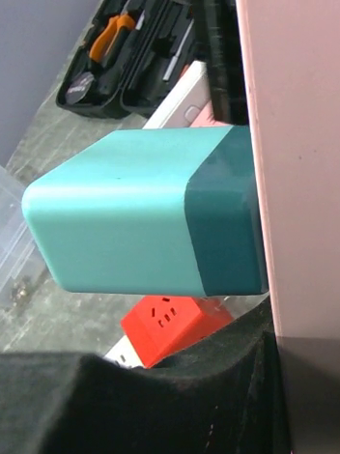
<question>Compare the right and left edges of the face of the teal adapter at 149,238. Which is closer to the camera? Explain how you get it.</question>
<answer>Normal (right, down, forward): (-0.37, 0.48, -0.80)
Result: Right</answer>
